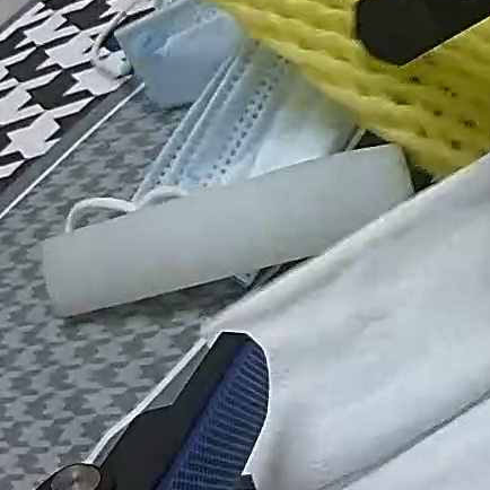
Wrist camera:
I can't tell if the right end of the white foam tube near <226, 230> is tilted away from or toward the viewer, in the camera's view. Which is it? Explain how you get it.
Ends: right <409, 173>; left <45, 287>
Axis, left to right (right, down, forward): [0.89, -0.27, -0.37]
Result: toward the viewer
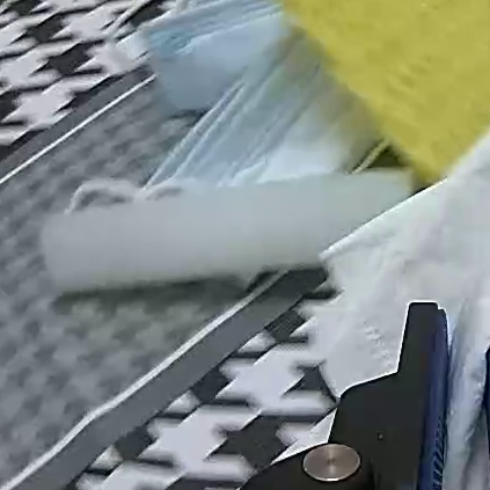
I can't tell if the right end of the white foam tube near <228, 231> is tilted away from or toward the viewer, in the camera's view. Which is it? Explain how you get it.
Ends: right <414, 199>; left <43, 260>
Axis, left to right (right, down, forward): [0.93, -0.15, -0.33]
Result: toward the viewer
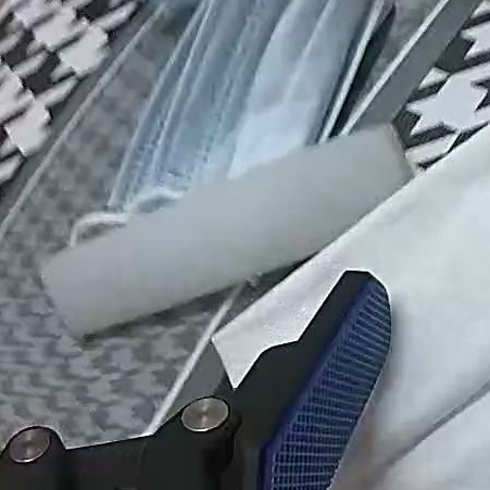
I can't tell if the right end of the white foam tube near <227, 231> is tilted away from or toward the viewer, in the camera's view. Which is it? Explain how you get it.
Ends: right <404, 154>; left <53, 309>
Axis, left to right (right, down, forward): [0.82, -0.35, -0.46]
Result: toward the viewer
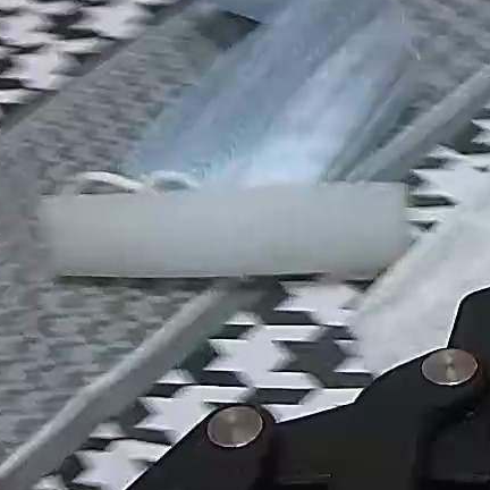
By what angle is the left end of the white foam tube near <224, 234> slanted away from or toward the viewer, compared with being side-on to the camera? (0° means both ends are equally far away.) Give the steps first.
Ends: left <40, 230>; right <410, 228>
Axis, right to left (right, down, forward): [-0.94, 0.03, 0.33]
Result: 22 deg away from the viewer
